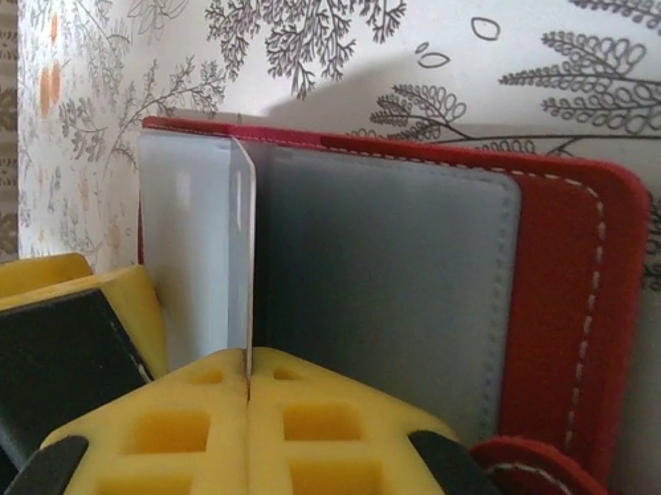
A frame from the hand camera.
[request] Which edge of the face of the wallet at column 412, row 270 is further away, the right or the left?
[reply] the left edge
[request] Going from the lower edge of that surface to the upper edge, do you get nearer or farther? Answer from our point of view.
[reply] nearer
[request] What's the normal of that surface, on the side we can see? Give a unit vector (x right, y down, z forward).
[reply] x=-0.75, y=0.11, z=-0.65
